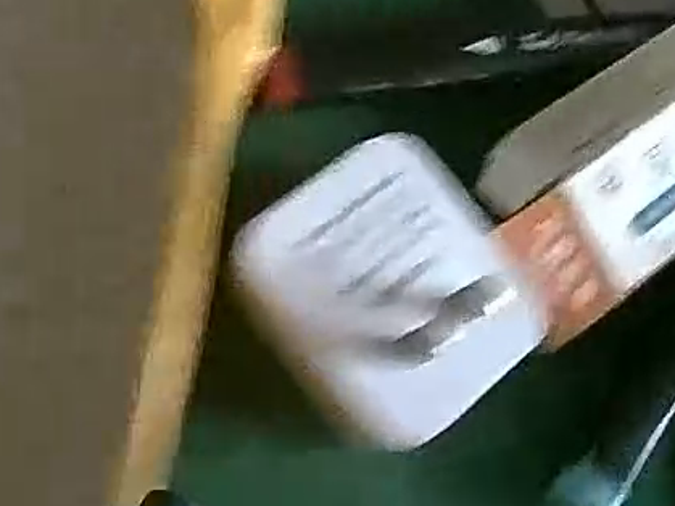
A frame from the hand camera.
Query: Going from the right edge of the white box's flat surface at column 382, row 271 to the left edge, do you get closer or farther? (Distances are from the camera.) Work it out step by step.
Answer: Normal (right, down, forward): x=0.14, y=-0.25, z=-0.96
Result: closer
